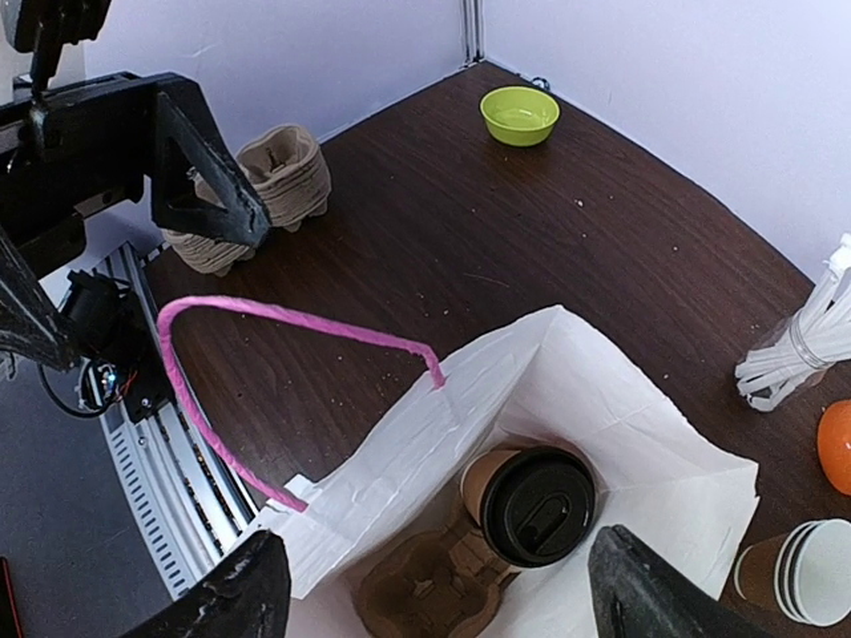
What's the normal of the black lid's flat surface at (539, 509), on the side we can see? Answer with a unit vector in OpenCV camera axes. [0.01, -0.20, -0.98]
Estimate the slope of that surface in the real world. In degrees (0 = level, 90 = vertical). 18 degrees
